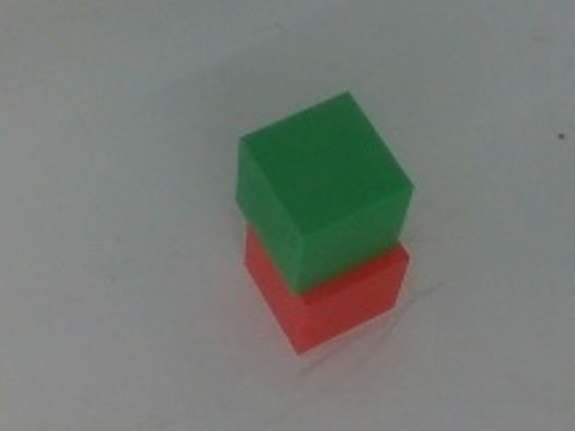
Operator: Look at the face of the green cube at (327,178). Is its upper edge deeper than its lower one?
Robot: yep
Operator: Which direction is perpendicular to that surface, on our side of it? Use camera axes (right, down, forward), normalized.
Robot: (0.04, -0.41, -0.91)
